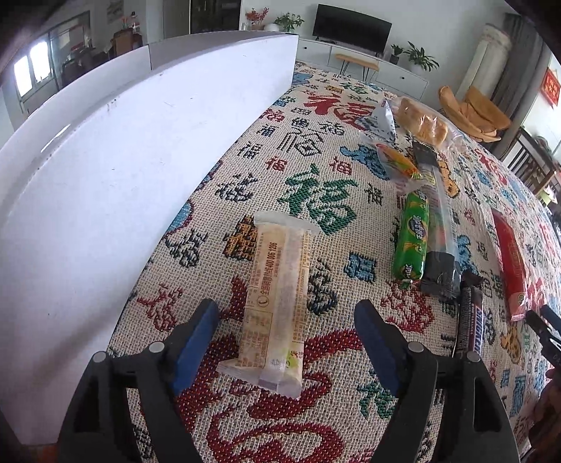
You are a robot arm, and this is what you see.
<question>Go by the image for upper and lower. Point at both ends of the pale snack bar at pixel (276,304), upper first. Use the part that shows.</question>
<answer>(289,212) and (263,395)</answer>
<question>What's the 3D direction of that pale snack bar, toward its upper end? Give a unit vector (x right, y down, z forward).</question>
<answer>x=0.13, y=-0.81, z=0.58</answer>
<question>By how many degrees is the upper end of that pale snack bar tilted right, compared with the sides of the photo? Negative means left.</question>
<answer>8</answer>
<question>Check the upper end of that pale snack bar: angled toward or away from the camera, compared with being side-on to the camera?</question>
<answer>Away from the camera</answer>
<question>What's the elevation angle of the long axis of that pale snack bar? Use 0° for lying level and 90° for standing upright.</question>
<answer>1 degree</answer>
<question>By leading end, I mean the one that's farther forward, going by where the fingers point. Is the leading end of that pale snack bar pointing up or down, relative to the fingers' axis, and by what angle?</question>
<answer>Up by 43 degrees</answer>
